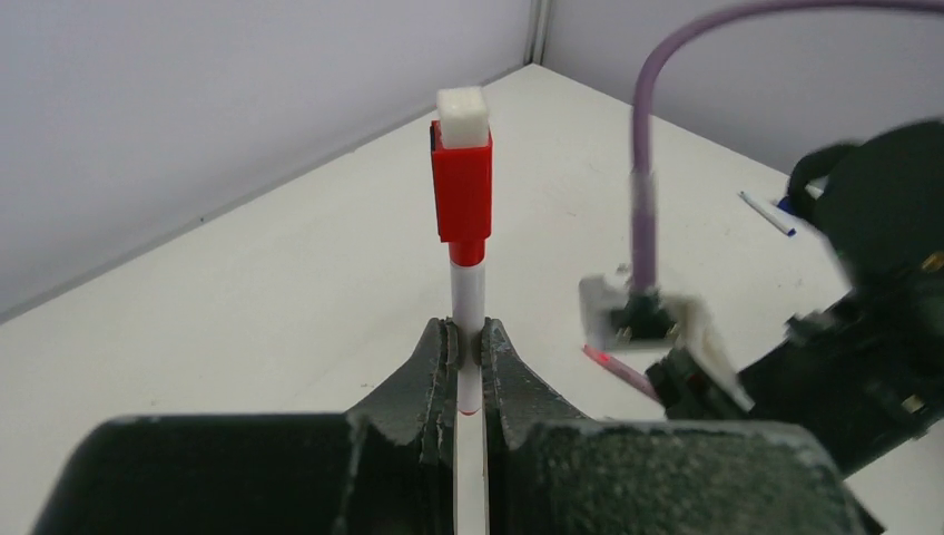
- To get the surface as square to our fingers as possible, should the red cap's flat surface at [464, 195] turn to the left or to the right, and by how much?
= turn it left by 3 degrees
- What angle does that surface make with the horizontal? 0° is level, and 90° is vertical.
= 79 degrees
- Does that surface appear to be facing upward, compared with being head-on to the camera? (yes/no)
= no
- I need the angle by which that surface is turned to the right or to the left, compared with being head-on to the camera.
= right by 2 degrees
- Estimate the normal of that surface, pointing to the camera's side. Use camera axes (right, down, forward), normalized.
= [0.04, 0.59, -0.81]
